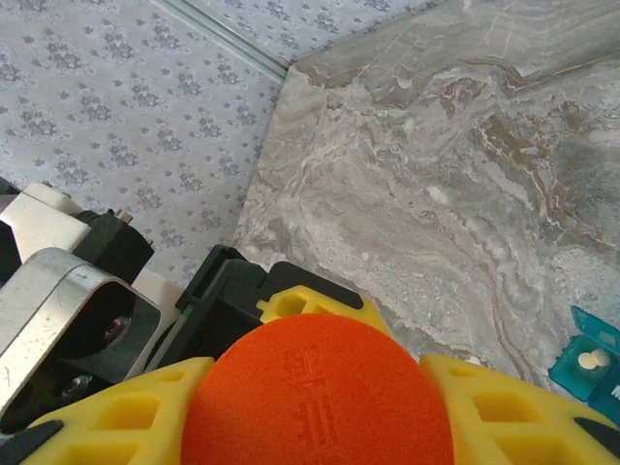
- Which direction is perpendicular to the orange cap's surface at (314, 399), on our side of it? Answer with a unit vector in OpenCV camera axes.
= [-0.01, -0.59, -0.81]
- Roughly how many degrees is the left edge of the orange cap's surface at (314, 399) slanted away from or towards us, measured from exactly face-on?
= 0 degrees.
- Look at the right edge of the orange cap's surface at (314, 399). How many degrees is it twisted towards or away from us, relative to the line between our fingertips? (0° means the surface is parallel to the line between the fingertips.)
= 0 degrees.
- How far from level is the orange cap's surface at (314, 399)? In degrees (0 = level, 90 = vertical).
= 49 degrees.
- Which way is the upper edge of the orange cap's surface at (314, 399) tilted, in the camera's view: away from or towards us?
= Away from us.
